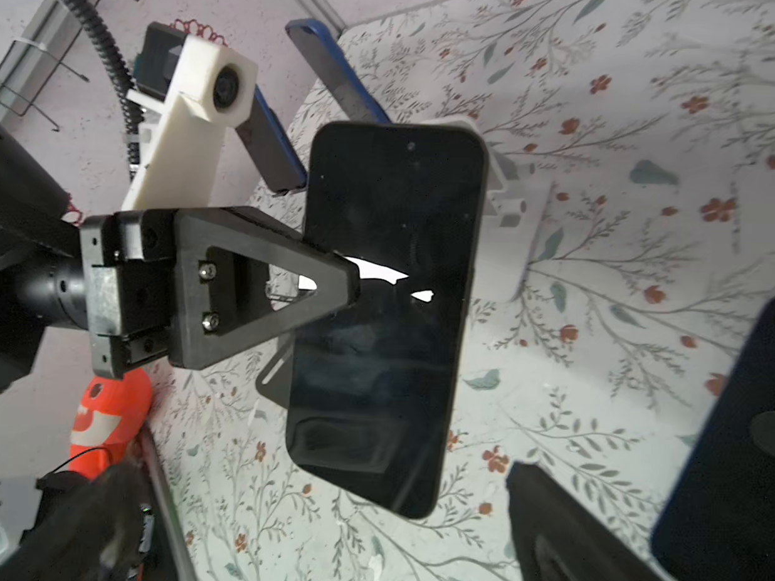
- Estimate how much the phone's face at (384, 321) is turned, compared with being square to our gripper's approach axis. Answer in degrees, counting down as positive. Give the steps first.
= Normal (right, down, forward): x=-0.33, y=0.15, z=-0.93
Fingers: x=-0.14, y=-0.53, z=0.84
Result: -22
